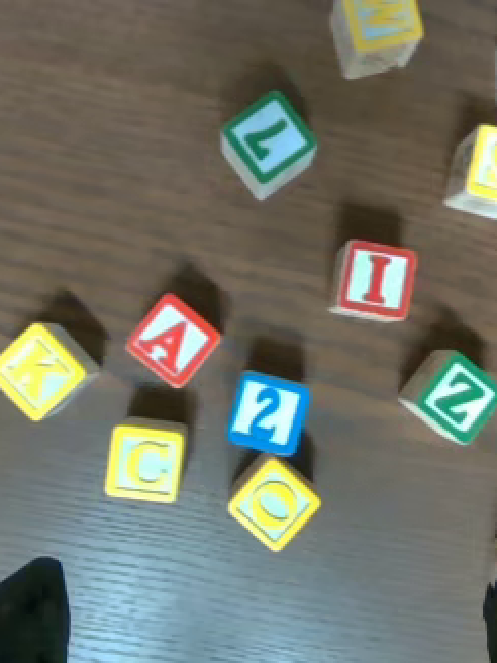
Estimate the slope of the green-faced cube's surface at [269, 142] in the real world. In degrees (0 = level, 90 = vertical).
2°
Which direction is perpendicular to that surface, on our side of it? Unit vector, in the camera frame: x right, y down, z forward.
(-0.01, -0.01, -1.00)
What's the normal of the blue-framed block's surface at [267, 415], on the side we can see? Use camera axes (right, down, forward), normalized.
(-0.01, -0.03, -1.00)
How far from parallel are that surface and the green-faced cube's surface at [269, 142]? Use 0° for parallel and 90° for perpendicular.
1°
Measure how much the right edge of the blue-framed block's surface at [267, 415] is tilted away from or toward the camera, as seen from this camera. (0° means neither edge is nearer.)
away by 1°
